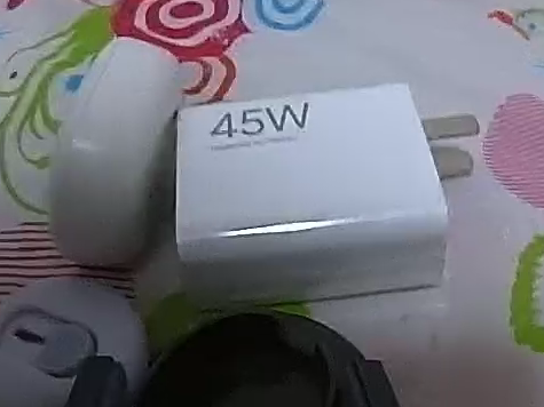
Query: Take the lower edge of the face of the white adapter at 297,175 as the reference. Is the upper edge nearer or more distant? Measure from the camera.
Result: More distant
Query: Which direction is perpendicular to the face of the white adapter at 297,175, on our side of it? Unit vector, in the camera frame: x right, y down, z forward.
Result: (-0.08, -0.62, -0.78)
